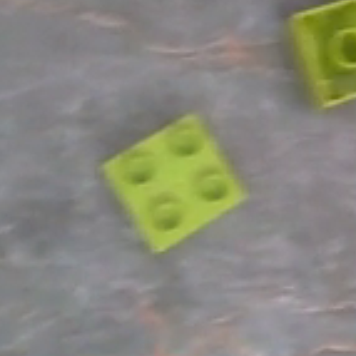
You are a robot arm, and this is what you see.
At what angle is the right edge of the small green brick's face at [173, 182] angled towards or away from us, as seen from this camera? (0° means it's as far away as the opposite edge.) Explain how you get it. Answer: Normal (right, down, forward): [0.17, -0.04, -0.99]
Result: away by 9 degrees
